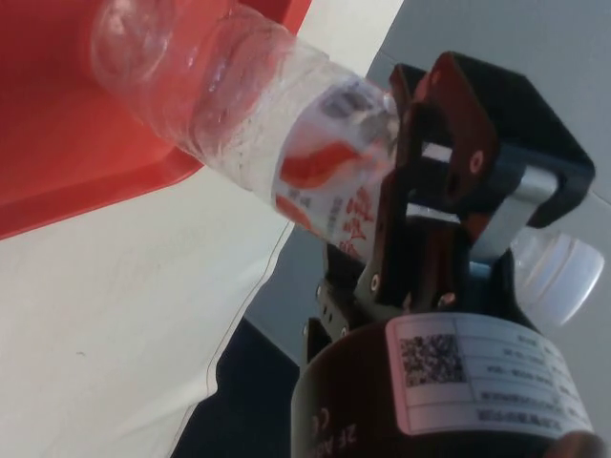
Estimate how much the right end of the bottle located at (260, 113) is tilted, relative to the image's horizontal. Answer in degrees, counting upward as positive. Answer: -33
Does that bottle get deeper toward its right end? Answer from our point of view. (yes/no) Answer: No.
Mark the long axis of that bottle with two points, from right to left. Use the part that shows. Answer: (403, 204) and (99, 10)
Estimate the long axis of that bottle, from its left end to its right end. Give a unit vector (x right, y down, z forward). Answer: [0.76, 0.54, -0.38]
